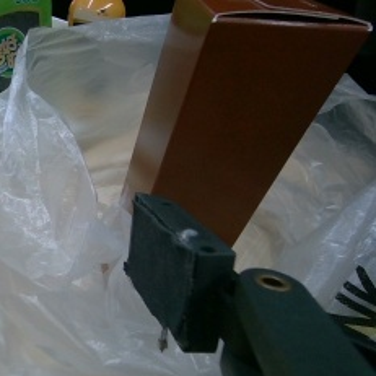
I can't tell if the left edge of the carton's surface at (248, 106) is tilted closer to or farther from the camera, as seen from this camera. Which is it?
Closer to the camera.
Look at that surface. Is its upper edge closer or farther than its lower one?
Closer.
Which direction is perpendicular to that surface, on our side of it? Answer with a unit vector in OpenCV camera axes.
(0.23, 0.61, -0.76)
